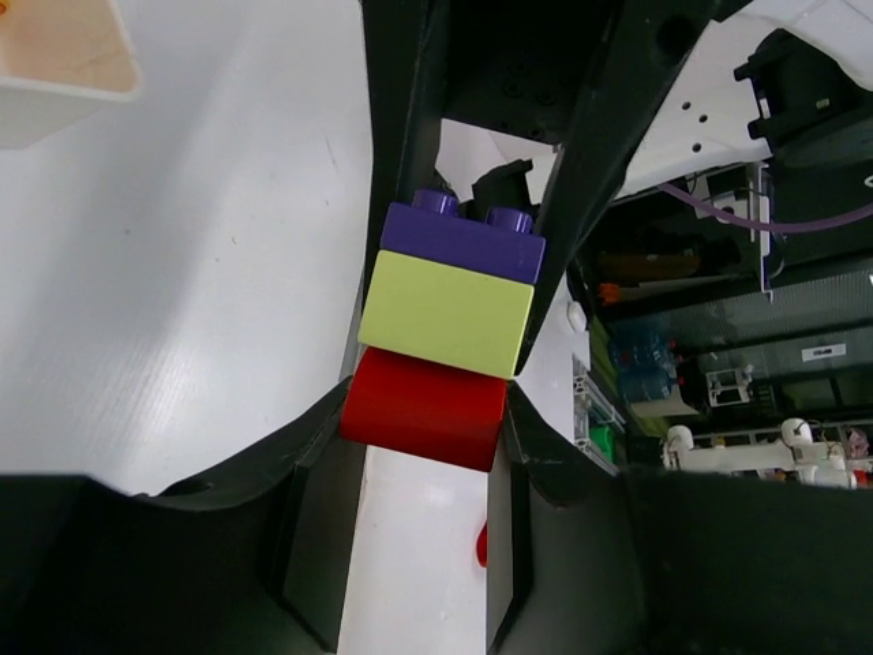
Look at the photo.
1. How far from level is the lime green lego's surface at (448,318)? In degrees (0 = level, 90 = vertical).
63°
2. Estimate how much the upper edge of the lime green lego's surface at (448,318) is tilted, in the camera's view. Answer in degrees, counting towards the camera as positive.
0
